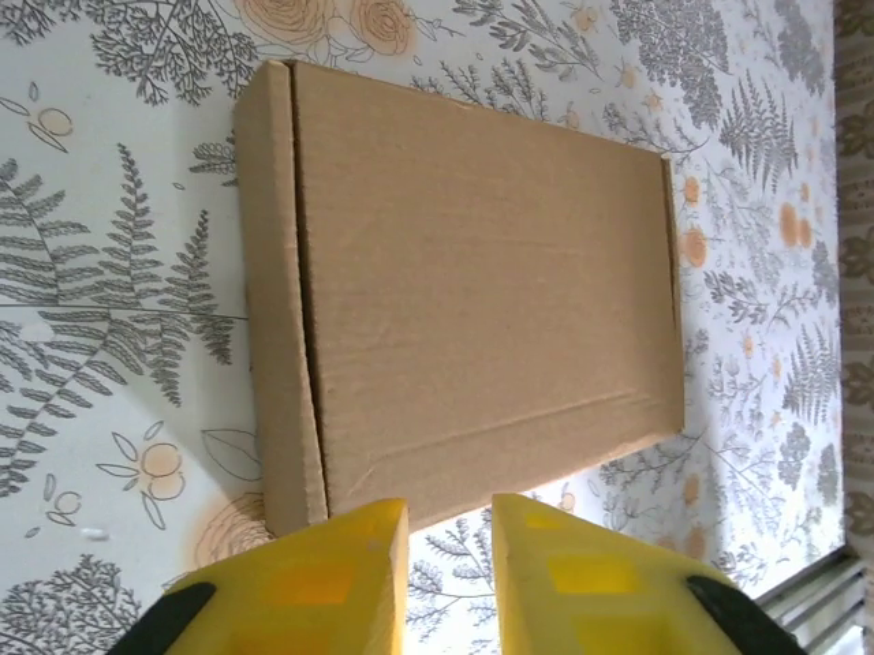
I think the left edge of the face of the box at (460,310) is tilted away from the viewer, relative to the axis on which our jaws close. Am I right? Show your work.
Normal (right, down, forward): x=0.61, y=-0.05, z=-0.79
Line between the fingertips: x=1.00, y=-0.02, z=-0.02
Result: No.
